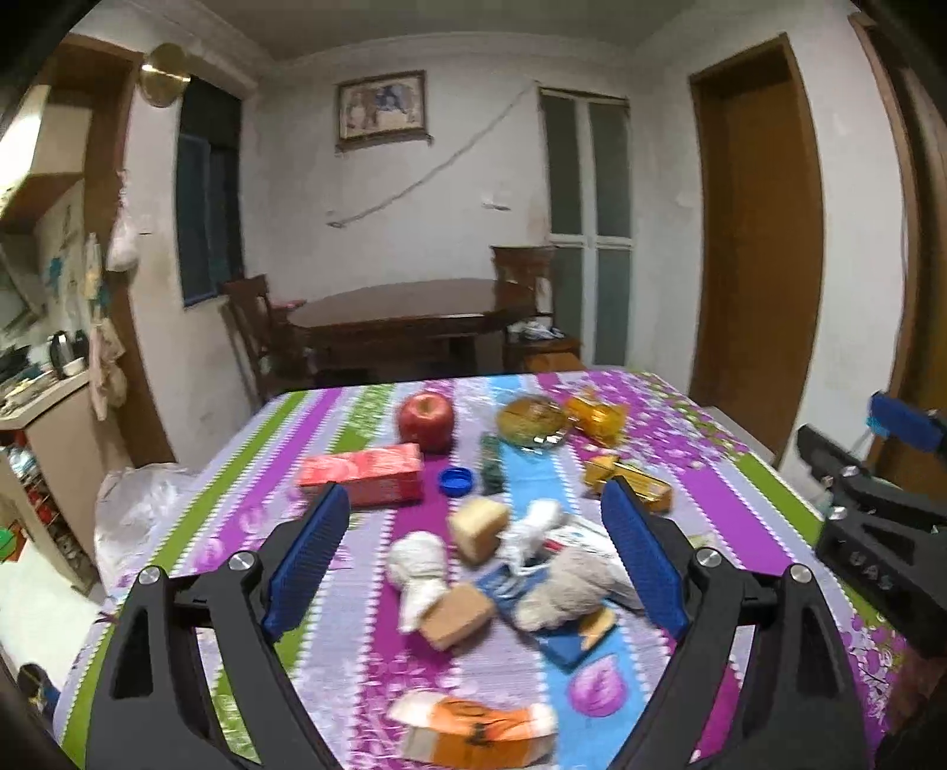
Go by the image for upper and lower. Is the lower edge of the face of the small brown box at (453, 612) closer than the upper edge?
Yep.
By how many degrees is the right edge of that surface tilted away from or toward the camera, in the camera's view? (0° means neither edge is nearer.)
Away from the camera by 6 degrees.
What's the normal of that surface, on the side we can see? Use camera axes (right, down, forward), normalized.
[0.15, -0.77, -0.61]
